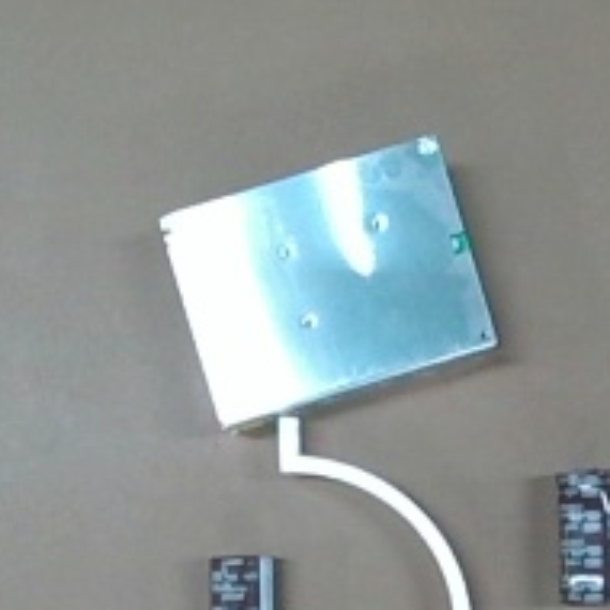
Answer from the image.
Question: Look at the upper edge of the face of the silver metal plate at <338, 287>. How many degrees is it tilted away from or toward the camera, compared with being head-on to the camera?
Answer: 10 degrees away from the camera

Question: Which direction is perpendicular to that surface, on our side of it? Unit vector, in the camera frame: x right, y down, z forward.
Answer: x=-0.07, y=-0.16, z=-0.98

